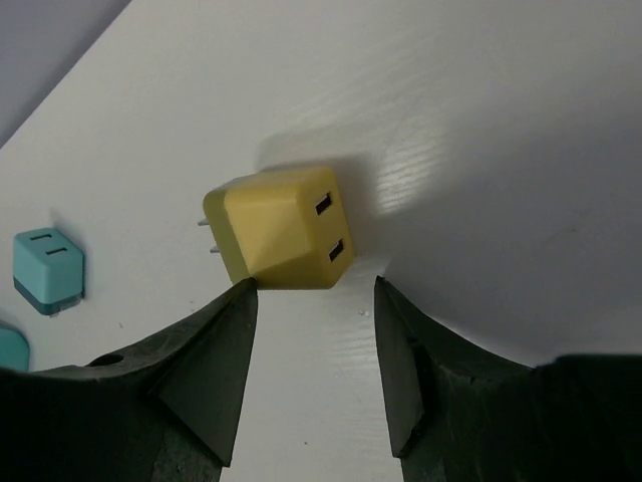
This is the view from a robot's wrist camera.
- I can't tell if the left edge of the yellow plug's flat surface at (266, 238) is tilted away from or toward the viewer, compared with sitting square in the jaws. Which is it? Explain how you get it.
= Normal (right, down, forward): (-0.43, 0.38, -0.82)
Line between the fingertips: (1.00, 0.00, -0.03)
Result: Away
